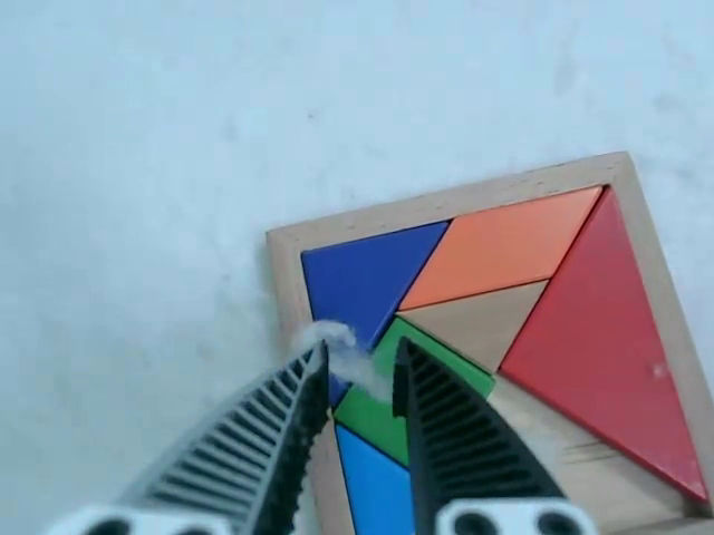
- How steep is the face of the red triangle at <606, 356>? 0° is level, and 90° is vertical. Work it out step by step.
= Normal (right, down, forward): [0.05, -0.13, -0.99]
Up: [0.00, -0.10, -0.99]
Result: 3°.
